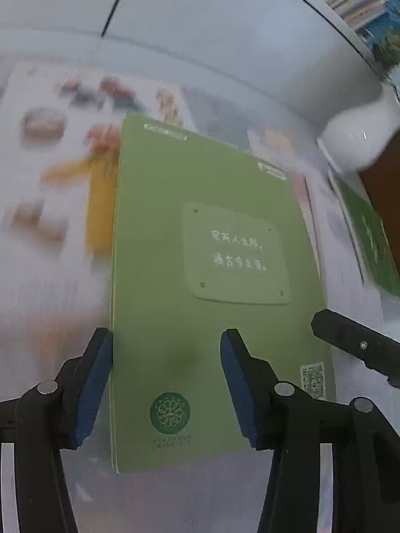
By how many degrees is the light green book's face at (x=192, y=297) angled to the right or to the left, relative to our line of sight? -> 30° to the right
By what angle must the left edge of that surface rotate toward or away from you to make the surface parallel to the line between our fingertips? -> Turn it 23° away from me
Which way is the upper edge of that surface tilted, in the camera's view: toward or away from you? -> Away from me
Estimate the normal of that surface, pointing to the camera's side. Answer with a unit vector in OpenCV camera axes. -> x=0.50, y=-0.34, z=-0.79
